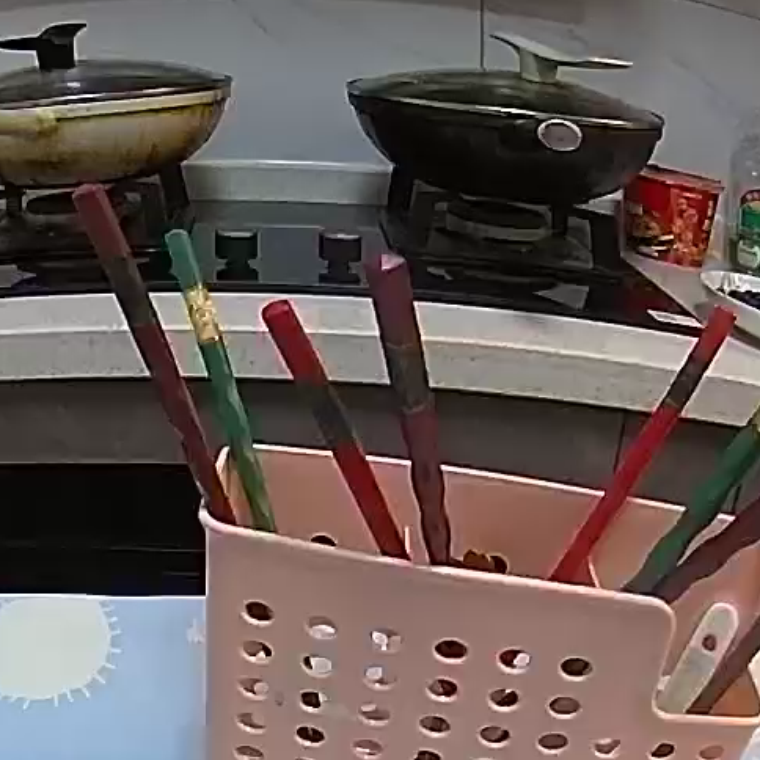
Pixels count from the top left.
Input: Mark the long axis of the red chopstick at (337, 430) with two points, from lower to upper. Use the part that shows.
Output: (398, 561) and (271, 301)
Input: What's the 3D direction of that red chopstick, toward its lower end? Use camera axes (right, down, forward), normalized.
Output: [0.36, 0.83, 0.43]
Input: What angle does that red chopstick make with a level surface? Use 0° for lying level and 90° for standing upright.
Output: 63°
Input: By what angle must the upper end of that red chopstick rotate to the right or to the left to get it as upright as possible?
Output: turn it 26° right
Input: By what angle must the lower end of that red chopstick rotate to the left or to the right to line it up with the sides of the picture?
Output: turn it 26° left
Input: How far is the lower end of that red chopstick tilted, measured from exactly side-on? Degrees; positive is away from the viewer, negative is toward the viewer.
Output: 28
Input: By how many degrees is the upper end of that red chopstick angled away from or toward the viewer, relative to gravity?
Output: 8° toward
